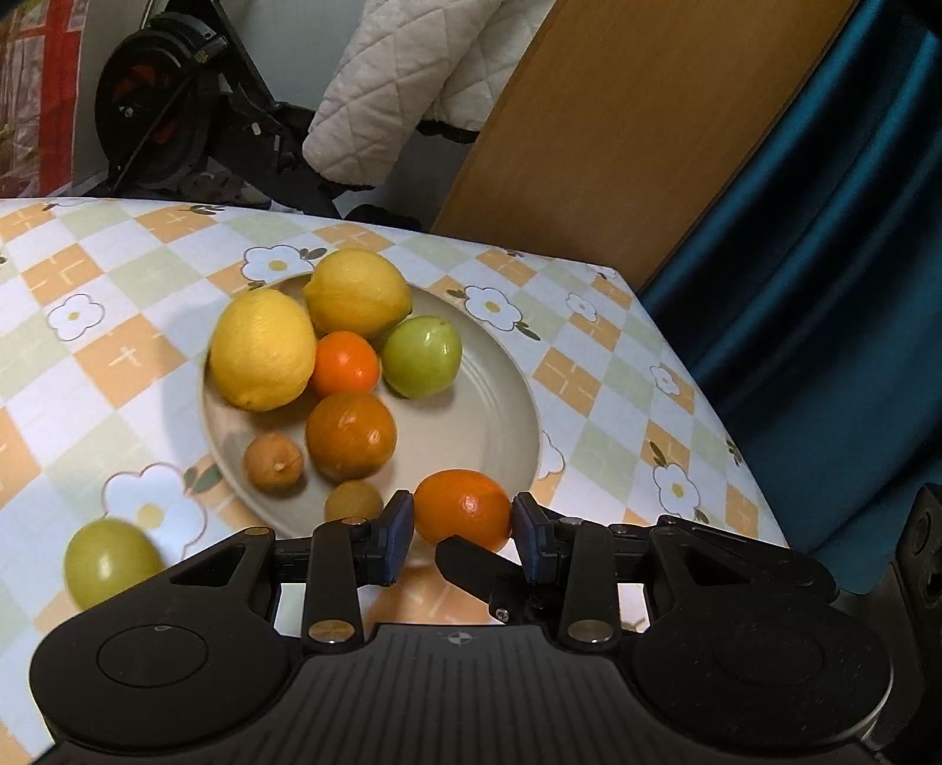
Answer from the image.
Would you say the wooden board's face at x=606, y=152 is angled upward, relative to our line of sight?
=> no
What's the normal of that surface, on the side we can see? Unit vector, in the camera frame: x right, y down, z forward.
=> x=-0.14, y=0.68, z=-0.72
